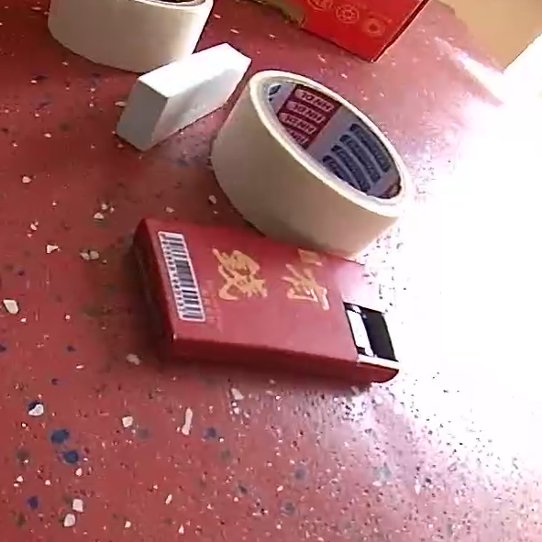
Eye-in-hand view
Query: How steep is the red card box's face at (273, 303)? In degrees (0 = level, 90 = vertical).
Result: 2 degrees
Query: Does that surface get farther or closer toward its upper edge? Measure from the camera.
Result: Farther
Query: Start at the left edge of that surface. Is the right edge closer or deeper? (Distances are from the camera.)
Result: Deeper
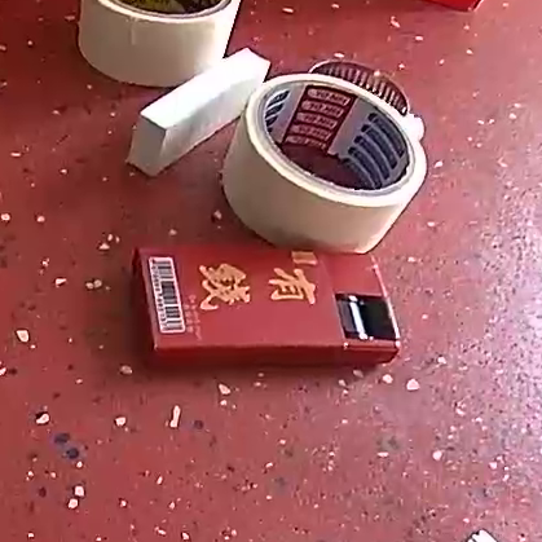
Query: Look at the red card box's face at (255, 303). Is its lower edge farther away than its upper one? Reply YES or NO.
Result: NO
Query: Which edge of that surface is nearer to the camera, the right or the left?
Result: Left
